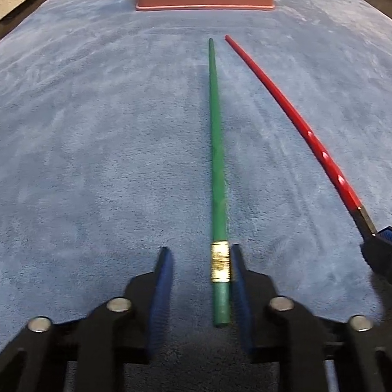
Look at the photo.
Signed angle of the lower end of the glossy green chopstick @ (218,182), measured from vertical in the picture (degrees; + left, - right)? -2
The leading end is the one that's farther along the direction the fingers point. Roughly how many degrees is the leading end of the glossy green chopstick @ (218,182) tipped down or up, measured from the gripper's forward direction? 42° up
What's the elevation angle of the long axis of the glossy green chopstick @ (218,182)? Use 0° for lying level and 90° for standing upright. 1°
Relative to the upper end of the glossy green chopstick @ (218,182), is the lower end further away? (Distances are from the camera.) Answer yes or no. no
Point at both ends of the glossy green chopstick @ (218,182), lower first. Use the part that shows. (221,326) and (210,38)
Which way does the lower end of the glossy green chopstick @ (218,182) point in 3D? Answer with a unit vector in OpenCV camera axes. x=-0.01, y=0.86, z=-0.51
